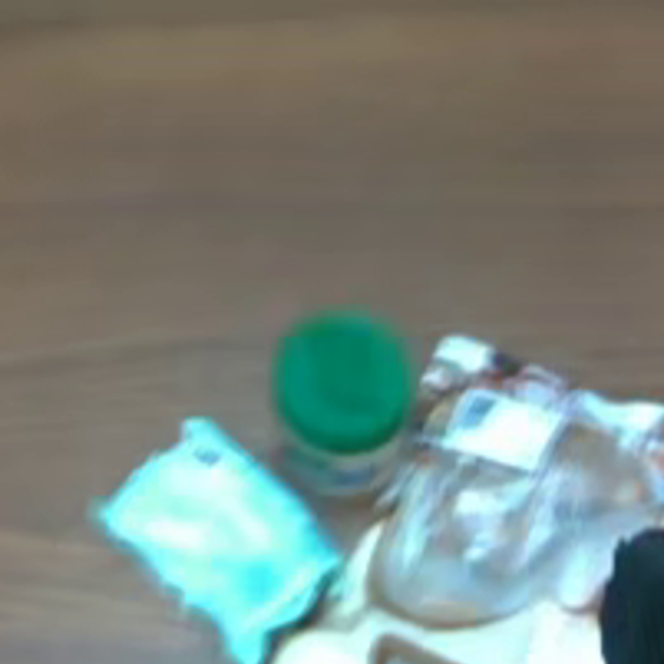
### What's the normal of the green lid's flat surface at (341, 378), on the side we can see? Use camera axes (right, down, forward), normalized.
x=0.00, y=-0.41, z=-0.91

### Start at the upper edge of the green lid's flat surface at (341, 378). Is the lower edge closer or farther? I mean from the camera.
Closer

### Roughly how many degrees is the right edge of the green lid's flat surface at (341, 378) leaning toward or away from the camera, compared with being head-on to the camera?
1° away

